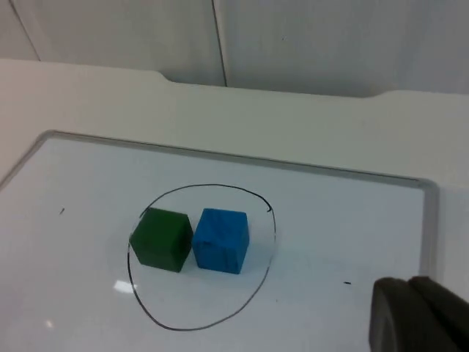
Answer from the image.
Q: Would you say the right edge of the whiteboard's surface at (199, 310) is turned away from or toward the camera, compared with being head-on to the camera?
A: toward
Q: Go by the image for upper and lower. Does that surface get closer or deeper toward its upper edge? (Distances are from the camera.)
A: deeper
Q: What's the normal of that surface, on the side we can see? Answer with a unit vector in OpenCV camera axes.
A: x=-0.11, y=-0.71, z=-0.70
